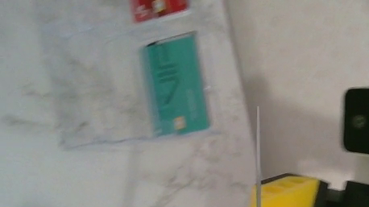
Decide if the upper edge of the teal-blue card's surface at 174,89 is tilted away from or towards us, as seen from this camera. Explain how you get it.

Normal (right, down, forward): x=-0.40, y=-0.18, z=-0.90
Result: Away from us.

